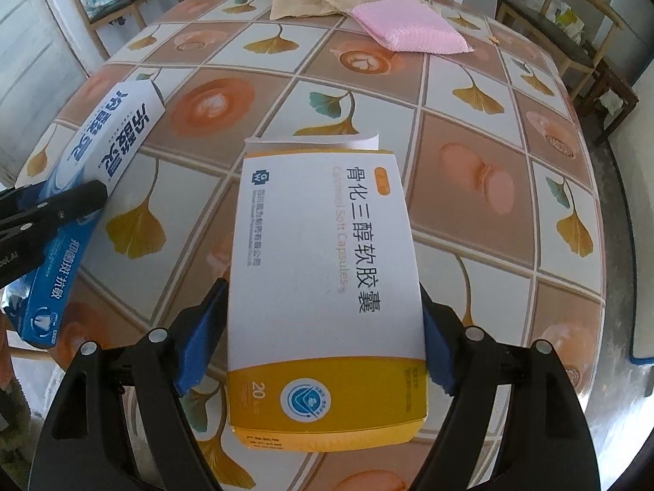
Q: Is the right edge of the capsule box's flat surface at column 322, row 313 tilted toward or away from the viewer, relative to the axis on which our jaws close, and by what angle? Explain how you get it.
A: Normal (right, down, forward): x=0.03, y=-0.40, z=-0.91
Line between the fingertips: x=1.00, y=0.00, z=0.05
Result: 1 degree toward
